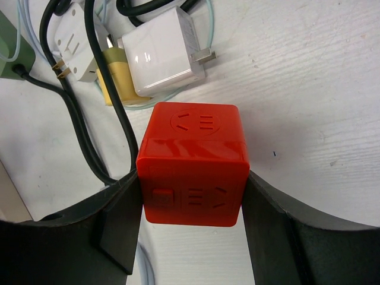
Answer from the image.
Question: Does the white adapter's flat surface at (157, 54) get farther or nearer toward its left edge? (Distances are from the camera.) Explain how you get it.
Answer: Normal (right, down, forward): [-0.40, 0.14, -0.90]
Result: farther

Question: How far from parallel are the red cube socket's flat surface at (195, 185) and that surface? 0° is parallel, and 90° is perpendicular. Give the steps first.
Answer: Normal (right, down, forward): [-0.09, 0.56, -0.83]
Other normal: [-0.40, 0.14, -0.90]
Result: 30°

